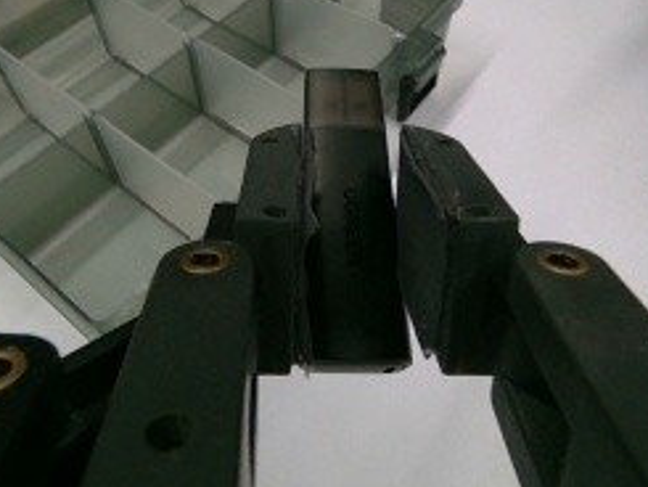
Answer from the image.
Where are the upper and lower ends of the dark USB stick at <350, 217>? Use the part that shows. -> <346, 68> and <353, 372>
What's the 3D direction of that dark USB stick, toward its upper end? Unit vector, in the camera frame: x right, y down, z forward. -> x=0.01, y=-0.87, z=0.49
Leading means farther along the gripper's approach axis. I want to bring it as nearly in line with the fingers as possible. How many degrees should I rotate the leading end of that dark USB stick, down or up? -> Turn it 37 degrees down.
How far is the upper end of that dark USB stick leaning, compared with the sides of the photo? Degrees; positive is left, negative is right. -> 1
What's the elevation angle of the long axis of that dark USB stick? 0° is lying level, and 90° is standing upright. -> 1 degree.
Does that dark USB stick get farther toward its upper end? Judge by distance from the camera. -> Yes.
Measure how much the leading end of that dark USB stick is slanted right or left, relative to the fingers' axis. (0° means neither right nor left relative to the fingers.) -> 1 degree right.
